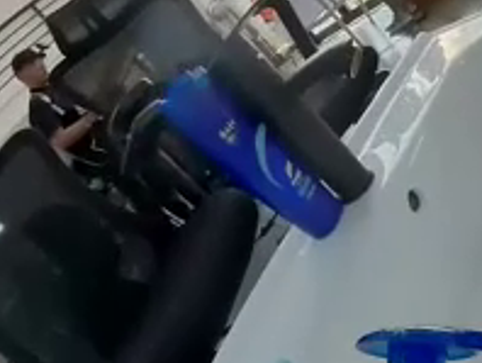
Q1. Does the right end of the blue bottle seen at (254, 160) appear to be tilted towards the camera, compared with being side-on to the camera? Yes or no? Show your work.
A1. Ends: right (335, 227); left (168, 87)
Axis, left to right (right, down, forward): [0.77, 0.61, 0.21]
Result: no

